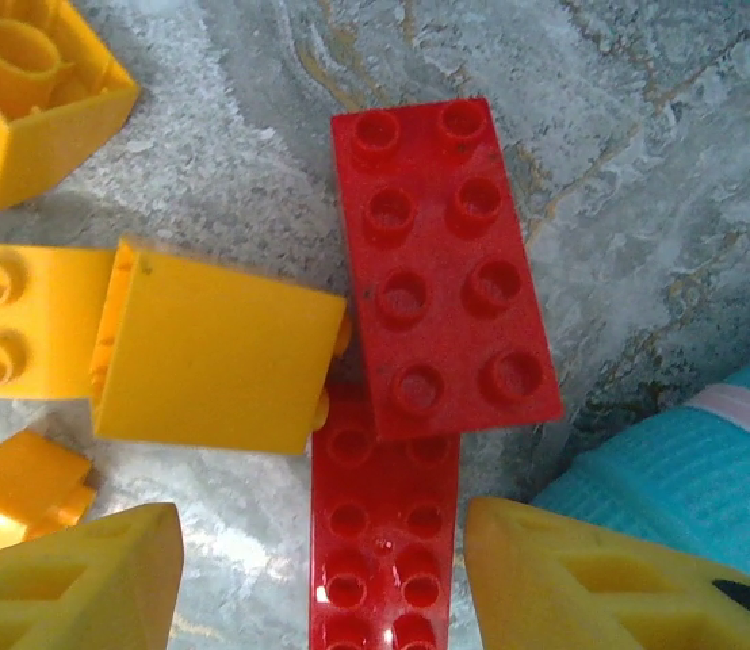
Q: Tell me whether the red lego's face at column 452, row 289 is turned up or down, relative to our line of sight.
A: Up.
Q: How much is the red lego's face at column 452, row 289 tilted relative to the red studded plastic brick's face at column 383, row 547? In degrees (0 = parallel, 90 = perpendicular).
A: 22°.
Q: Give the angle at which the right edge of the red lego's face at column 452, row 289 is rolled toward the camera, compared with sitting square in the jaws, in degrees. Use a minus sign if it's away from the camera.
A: 2
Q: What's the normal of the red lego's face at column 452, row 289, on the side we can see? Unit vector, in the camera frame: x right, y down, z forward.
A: x=0.06, y=-0.20, z=-0.98
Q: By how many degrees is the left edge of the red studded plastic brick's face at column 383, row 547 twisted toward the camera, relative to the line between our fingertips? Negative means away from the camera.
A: 0
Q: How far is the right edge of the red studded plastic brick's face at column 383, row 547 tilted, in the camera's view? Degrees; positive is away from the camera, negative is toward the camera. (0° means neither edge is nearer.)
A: 7
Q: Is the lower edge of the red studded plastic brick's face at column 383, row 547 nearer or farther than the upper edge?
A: Farther.
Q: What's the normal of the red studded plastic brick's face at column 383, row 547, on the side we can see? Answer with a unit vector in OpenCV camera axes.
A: x=0.10, y=0.18, z=-0.98
